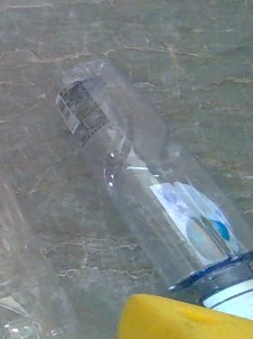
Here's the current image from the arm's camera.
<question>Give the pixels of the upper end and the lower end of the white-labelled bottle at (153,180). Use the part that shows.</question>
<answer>(74,68) and (250,318)</answer>
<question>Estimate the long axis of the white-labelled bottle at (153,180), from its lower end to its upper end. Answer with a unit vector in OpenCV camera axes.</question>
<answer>[-0.49, -0.82, 0.31]</answer>
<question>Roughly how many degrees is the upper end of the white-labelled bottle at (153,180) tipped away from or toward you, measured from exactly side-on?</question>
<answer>17° away.</answer>
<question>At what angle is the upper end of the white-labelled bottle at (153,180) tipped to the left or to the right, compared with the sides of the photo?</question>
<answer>35° left.</answer>
